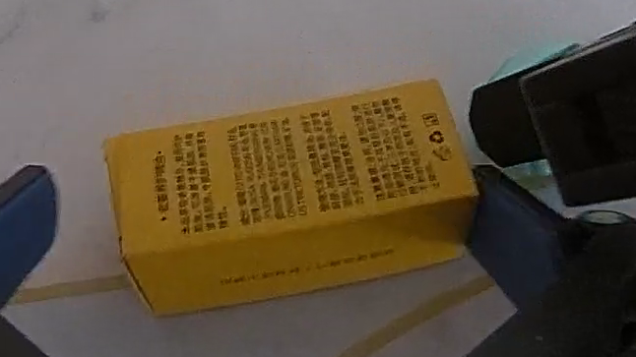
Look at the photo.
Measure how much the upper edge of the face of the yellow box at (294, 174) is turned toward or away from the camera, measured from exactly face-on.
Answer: away from the camera by 32 deg
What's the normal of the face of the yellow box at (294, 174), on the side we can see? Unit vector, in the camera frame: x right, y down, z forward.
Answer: x=-0.02, y=-0.52, z=-0.85
